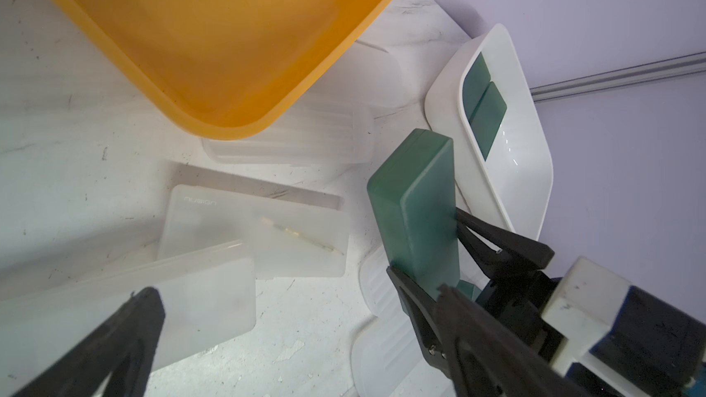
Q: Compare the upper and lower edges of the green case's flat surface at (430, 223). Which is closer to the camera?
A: Upper
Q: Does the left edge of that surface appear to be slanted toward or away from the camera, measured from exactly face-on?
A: Toward
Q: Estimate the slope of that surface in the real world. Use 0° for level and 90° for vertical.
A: 20°
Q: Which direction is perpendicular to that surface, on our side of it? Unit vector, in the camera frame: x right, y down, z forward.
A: [0.68, 0.39, -0.62]
